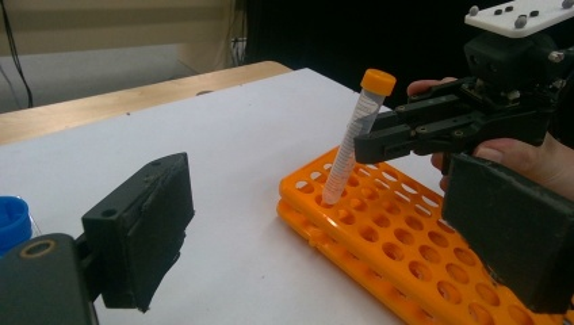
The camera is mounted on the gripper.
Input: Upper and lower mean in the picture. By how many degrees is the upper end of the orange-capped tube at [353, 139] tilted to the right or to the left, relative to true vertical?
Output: Right by 1°.
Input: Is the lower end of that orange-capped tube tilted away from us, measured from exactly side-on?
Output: Yes.
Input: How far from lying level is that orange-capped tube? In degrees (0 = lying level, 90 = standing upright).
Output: 81°.
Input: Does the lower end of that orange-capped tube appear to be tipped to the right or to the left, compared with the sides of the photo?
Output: Left.
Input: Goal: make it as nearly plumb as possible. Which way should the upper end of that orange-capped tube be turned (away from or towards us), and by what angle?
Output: Turn it towards us by 9°.
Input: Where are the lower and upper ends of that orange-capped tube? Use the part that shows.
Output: [326, 203] and [381, 71]
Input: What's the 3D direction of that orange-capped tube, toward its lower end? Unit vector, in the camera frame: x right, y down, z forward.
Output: x=-0.26, y=0.84, z=0.48
